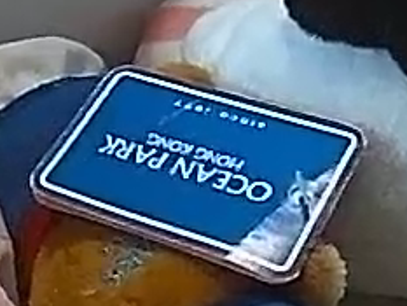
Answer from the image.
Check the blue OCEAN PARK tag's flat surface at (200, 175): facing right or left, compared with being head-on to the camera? Left
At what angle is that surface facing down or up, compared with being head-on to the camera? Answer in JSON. {"direction": "up", "degrees": 37}
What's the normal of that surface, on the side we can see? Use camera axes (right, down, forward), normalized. (-0.14, -0.61, -0.78)
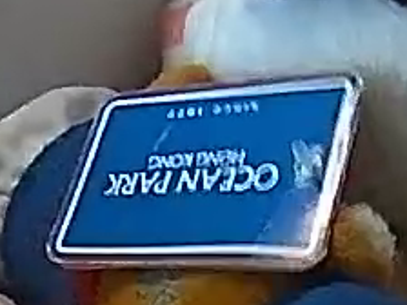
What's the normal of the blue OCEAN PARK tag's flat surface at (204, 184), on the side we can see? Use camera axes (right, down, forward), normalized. (-0.51, -0.47, -0.72)
